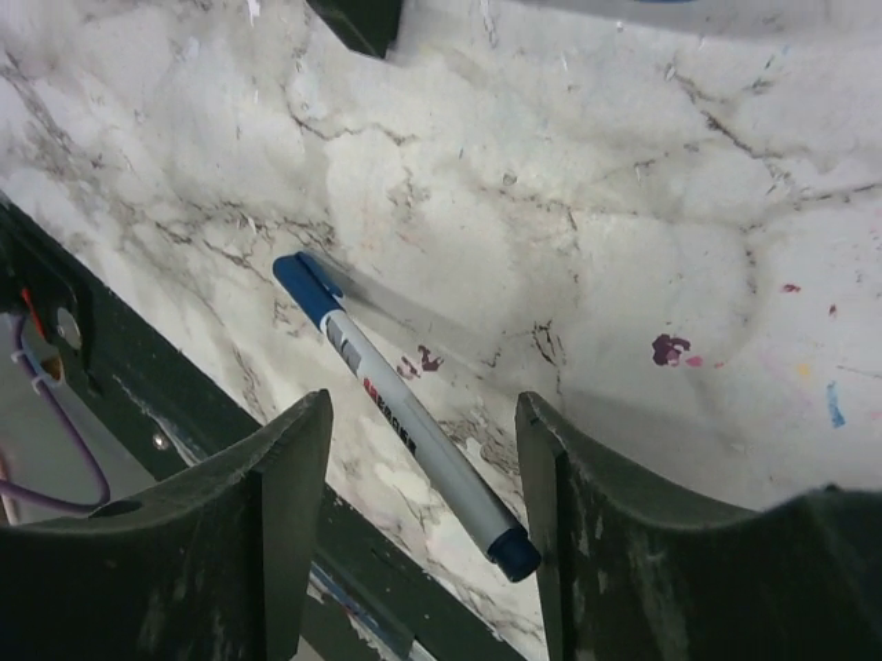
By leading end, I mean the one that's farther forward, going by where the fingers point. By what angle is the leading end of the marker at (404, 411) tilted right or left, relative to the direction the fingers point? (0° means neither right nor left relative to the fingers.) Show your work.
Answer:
Ends: upper (281, 255); lower (533, 572)
Axis, lower to upper (right, down, forward): [-0.56, -0.56, 0.61]
Fingers: [0.00, -0.76, 0.65]
Result: Left by 34 deg.
